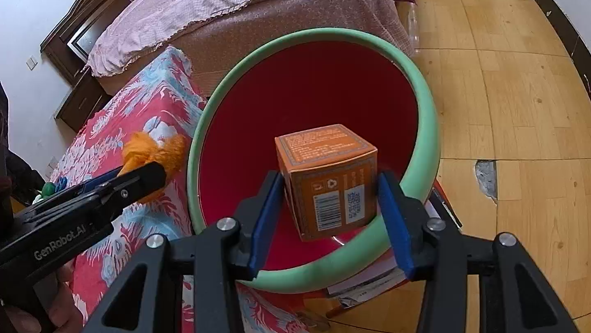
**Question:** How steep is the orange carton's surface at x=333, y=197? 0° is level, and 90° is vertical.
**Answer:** 55°.

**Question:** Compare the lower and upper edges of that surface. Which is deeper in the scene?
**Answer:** The lower edge.

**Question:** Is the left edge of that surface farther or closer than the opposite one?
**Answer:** Closer.

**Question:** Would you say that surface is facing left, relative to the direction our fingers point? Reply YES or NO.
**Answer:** NO

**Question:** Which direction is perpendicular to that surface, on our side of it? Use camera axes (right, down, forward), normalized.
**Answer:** (0.13, 0.33, -0.94)

